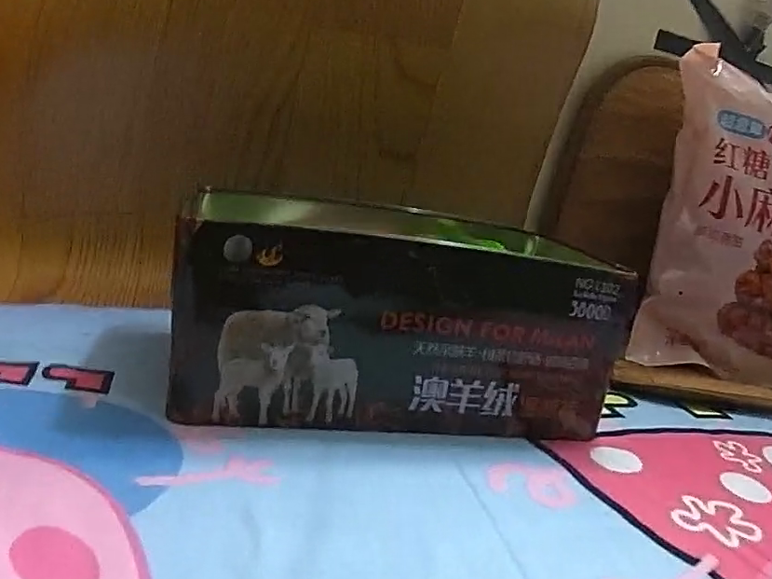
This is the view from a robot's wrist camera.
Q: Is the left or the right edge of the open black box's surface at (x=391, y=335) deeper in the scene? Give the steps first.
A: Normal (right, down, forward): (0.22, 0.24, -0.95)
Result: Right.
